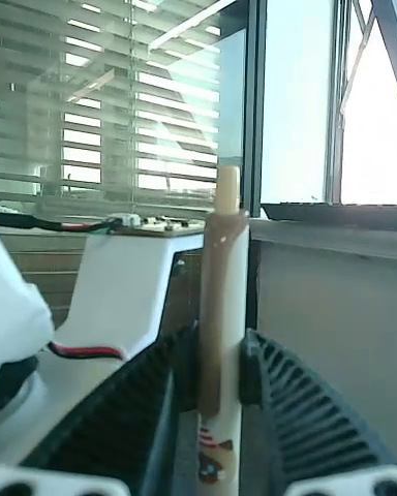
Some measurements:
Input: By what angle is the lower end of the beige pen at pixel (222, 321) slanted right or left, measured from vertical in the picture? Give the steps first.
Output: Ends: lower (214, 495); upper (228, 166)
Result: left by 2 degrees
